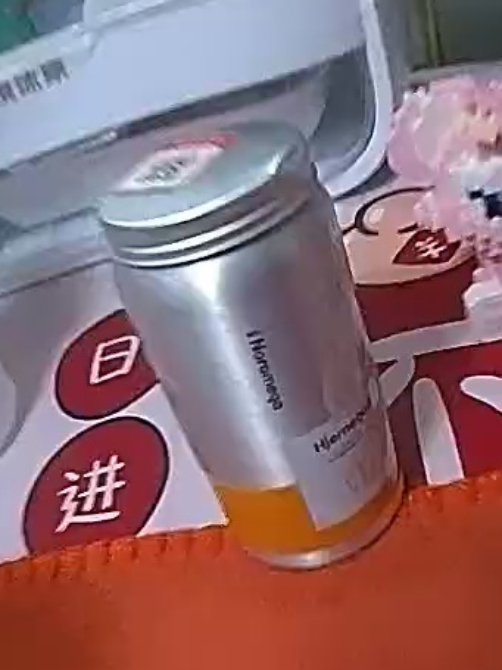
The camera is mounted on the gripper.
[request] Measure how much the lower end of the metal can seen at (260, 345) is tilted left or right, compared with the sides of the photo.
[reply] 19° right
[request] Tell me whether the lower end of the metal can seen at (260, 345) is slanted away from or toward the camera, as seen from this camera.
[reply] away from the camera
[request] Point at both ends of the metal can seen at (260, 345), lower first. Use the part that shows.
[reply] (336, 560) and (190, 131)
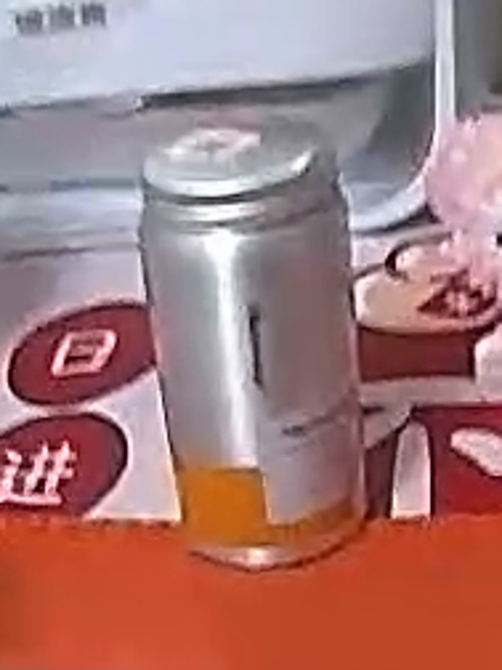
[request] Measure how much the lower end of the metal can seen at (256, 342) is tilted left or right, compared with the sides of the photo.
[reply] 6° right
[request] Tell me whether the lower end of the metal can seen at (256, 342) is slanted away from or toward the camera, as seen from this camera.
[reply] away from the camera
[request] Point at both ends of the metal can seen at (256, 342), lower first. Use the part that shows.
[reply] (283, 565) and (234, 121)
